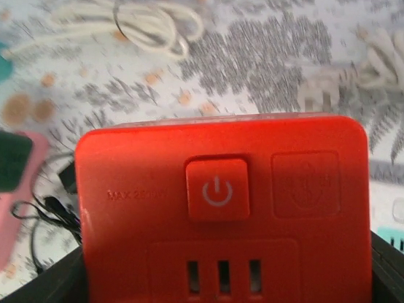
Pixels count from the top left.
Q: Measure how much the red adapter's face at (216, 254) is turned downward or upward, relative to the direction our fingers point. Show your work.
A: Normal (right, down, forward): [-0.12, 0.14, -0.98]
Fingers: [0.10, -0.49, 0.87]
Result: up by 21 degrees
